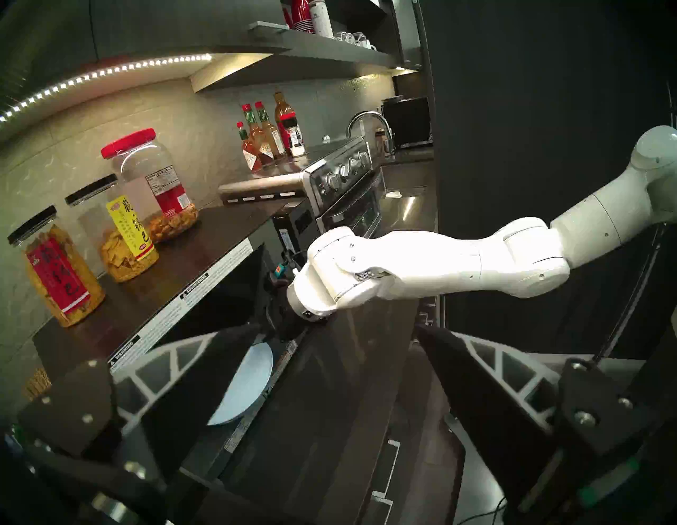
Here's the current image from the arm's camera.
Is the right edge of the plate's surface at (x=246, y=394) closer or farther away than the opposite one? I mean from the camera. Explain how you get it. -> Normal (right, down, forward): (-0.39, -0.79, -0.48)
Result: Closer
